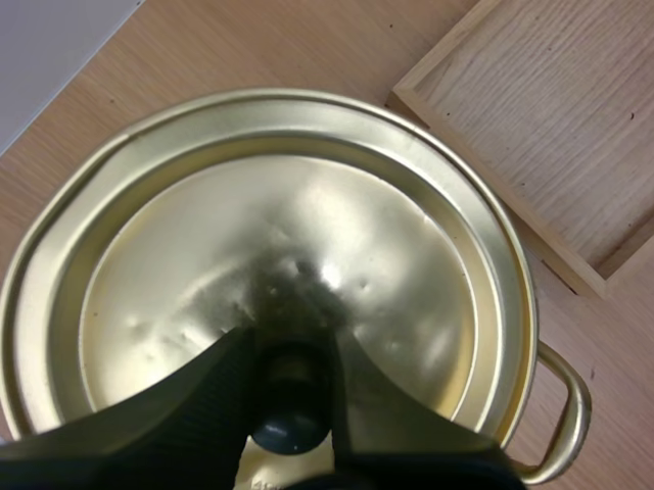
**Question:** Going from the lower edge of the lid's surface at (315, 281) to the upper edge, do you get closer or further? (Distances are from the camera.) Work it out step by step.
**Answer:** Normal (right, down, forward): [0.05, 0.15, -0.99]
Result: closer

